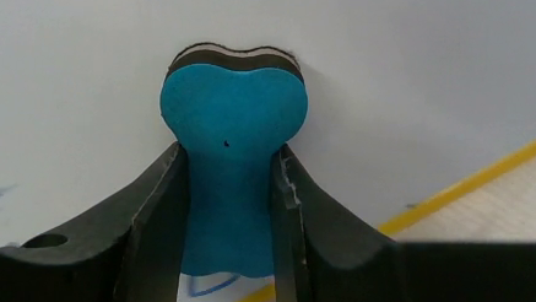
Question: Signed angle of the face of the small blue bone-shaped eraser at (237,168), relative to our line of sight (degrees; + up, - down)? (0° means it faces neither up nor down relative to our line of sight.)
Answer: -32

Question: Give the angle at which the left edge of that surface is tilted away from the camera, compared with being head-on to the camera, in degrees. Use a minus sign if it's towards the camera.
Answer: -1

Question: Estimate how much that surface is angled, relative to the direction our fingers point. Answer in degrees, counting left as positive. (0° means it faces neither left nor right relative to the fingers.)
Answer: -2

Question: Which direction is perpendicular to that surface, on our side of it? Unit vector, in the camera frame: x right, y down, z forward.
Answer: x=0.07, y=0.49, z=-0.87

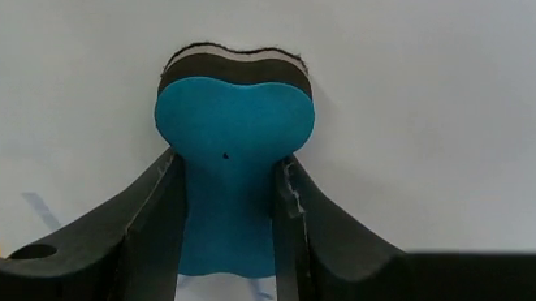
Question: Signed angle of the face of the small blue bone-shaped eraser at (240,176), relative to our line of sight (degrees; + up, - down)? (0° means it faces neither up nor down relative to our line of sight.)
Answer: -39

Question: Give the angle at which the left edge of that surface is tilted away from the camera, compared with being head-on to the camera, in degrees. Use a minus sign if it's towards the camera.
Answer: -2

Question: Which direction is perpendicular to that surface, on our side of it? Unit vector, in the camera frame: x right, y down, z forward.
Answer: x=0.07, y=0.58, z=-0.81

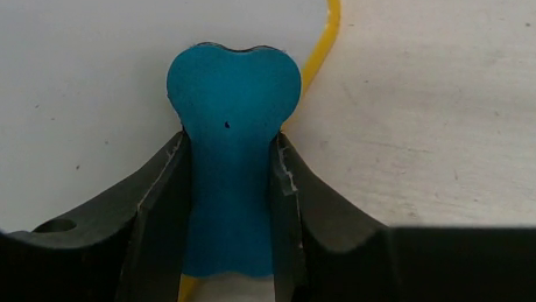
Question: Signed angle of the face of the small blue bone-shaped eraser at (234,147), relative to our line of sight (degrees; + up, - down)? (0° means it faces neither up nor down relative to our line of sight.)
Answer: -22

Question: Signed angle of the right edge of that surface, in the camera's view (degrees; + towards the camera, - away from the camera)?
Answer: -1

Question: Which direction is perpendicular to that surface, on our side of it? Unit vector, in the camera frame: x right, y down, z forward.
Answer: x=0.08, y=0.38, z=-0.92

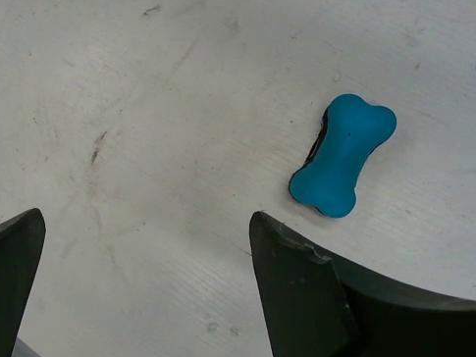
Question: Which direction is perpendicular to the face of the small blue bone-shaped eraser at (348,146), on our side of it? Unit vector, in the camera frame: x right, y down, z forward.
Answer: x=-0.09, y=-0.06, z=-0.99

